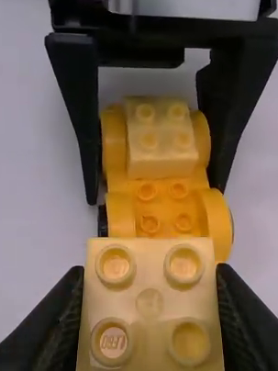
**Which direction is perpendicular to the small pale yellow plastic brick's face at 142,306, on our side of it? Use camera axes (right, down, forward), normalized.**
(0.03, -0.47, -0.88)

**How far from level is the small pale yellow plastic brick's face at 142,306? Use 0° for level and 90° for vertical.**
6°

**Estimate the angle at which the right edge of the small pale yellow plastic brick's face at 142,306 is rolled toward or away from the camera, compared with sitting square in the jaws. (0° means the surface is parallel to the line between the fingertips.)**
4° away from the camera

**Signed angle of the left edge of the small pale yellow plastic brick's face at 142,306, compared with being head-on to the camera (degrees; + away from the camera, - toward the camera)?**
-2

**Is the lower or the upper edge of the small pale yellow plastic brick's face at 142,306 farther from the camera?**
the upper edge

